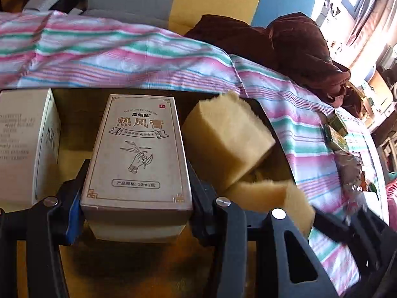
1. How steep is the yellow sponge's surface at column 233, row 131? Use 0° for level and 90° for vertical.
7 degrees.
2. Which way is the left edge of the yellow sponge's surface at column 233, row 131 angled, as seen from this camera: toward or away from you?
Toward.
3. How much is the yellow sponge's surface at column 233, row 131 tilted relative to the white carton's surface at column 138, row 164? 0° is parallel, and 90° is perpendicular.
19 degrees.
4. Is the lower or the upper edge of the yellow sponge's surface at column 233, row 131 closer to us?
Lower.
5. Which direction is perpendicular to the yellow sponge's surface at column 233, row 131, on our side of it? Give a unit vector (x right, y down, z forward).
[0.51, -0.47, -0.72]
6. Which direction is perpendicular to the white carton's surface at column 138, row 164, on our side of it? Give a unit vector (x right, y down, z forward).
[0.23, -0.65, -0.73]
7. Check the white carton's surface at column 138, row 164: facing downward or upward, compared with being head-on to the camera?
Up.
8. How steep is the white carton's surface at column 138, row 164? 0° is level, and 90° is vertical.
16 degrees.
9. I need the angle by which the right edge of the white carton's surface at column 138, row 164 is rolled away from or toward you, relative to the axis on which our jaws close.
0 degrees.
